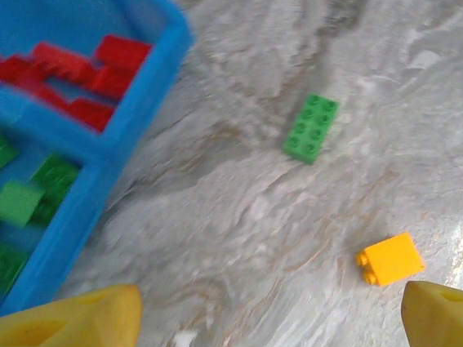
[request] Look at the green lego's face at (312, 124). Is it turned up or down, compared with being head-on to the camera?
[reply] up
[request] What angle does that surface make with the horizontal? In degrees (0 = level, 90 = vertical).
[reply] 1 deg
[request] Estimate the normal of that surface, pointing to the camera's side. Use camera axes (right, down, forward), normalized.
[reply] [-0.19, -0.30, -0.94]
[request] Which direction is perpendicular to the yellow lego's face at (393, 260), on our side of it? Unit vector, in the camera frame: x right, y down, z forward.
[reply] [-0.15, -0.30, -0.94]
